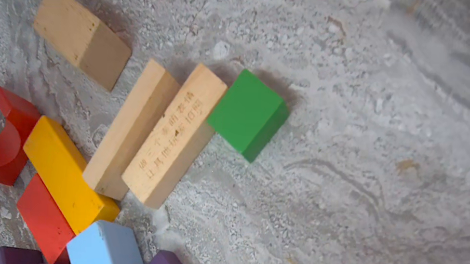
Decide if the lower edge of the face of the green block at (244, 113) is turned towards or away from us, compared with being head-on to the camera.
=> towards us
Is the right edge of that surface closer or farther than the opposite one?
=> closer
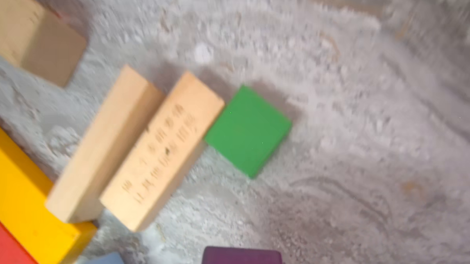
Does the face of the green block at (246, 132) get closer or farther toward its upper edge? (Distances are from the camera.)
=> farther
